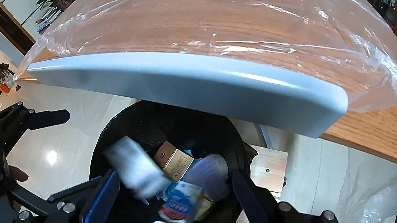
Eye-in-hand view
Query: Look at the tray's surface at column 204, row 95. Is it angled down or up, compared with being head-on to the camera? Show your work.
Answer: Normal (right, down, forward): x=-0.30, y=0.84, z=-0.46
Result: down
